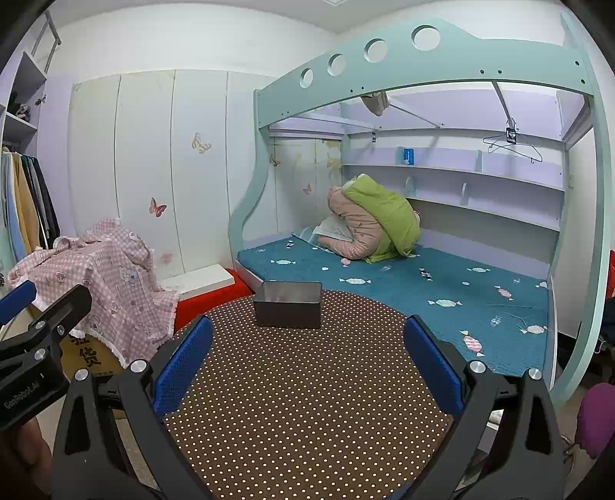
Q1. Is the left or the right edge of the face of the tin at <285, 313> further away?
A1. The left edge.

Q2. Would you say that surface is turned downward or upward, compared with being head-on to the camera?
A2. Downward.

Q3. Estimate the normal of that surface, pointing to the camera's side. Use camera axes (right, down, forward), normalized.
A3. [-0.10, 0.35, -0.93]

